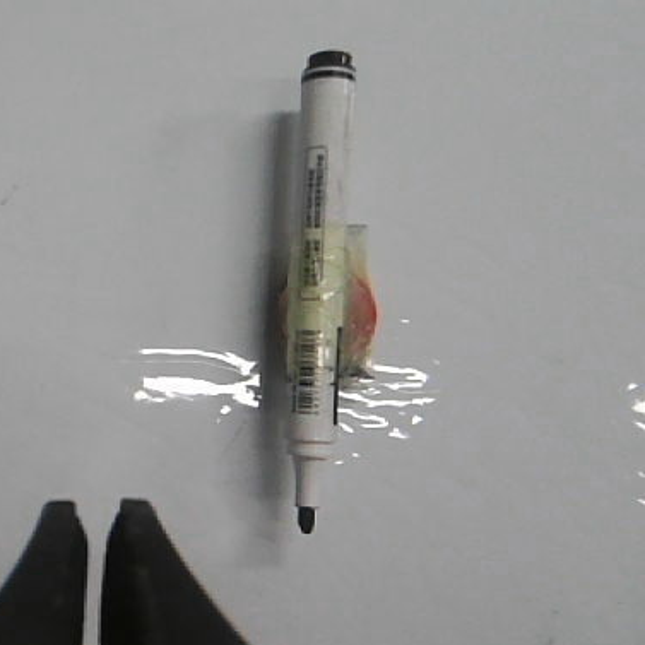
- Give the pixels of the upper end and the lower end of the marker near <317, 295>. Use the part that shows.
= <328, 50> and <307, 533>
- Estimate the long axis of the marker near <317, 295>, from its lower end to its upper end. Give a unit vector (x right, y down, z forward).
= (0.04, -1.00, 0.02)
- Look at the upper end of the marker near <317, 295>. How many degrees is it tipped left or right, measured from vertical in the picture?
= Right by 2°.
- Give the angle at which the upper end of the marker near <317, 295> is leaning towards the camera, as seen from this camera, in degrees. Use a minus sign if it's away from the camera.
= -3
